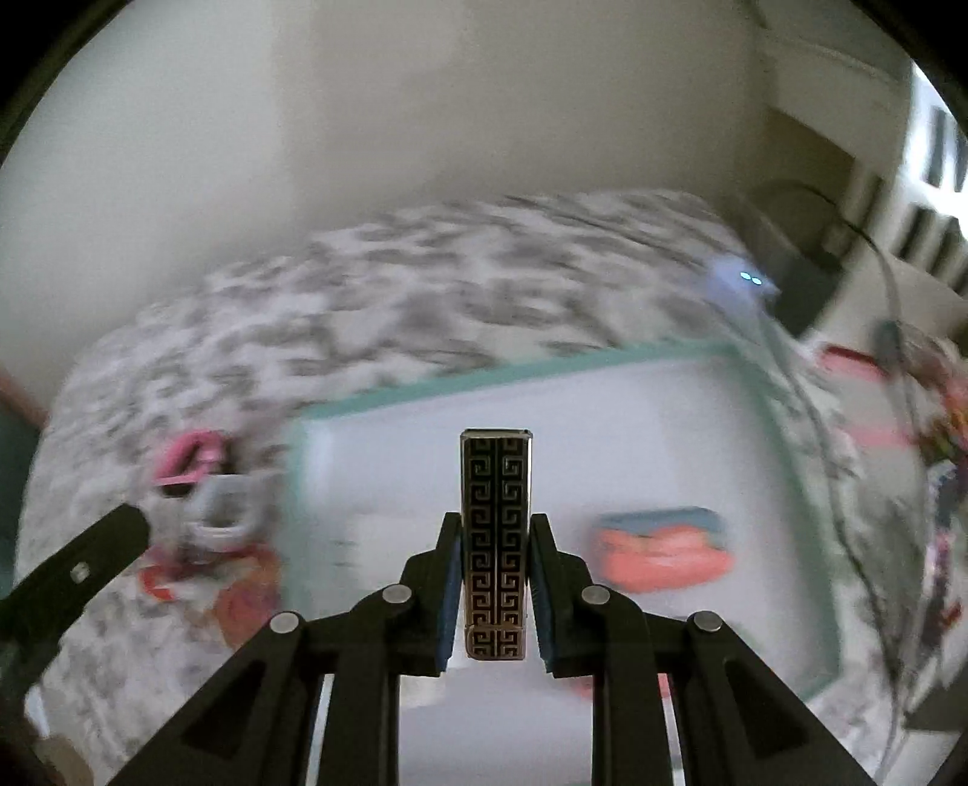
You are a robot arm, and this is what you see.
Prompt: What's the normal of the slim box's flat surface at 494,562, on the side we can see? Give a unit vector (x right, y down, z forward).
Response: x=-0.06, y=-0.04, z=-1.00

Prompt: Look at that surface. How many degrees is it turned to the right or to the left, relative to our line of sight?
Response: 2° to the left.

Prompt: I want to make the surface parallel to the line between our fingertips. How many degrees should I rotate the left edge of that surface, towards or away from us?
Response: Turn it 3° towards us.

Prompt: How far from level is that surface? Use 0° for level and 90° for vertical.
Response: 32°.

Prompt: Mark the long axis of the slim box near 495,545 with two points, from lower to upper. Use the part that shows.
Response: 493,661 and 496,428

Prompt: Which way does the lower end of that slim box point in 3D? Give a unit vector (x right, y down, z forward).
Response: x=-0.01, y=1.00, z=-0.04

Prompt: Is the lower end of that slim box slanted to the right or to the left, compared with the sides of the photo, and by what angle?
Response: 1° to the left.

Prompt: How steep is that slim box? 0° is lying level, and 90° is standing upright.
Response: 31°.

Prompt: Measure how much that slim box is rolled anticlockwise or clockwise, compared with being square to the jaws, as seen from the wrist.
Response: 0°.

